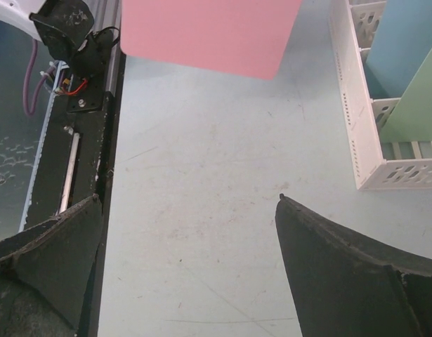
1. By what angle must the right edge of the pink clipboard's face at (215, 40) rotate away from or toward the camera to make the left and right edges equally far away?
turn it 1° away from the camera
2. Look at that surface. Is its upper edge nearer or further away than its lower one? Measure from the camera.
nearer
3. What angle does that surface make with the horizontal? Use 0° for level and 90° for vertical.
65°
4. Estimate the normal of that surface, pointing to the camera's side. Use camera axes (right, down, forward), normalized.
[-0.02, 0.66, -0.75]
